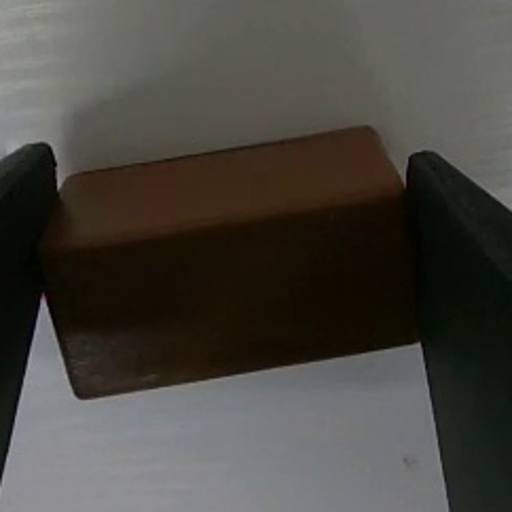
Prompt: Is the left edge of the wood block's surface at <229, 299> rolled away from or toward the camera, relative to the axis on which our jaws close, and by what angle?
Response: Toward by 4 degrees.

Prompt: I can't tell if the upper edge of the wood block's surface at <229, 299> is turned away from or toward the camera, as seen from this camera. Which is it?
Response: Toward.

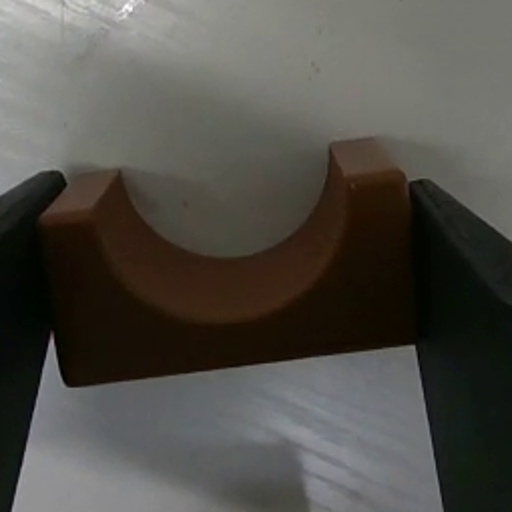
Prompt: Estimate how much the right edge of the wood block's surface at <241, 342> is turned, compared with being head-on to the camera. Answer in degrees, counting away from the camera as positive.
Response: 0

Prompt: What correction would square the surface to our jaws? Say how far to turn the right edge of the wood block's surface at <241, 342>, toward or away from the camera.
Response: Turn it toward the camera by 2 degrees.

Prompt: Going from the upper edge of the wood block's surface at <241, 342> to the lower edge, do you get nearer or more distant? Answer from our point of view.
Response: More distant.

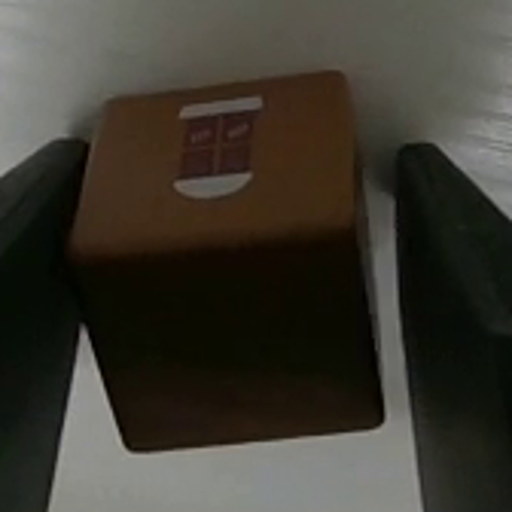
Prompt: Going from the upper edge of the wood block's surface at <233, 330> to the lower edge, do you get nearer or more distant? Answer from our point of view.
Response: More distant.

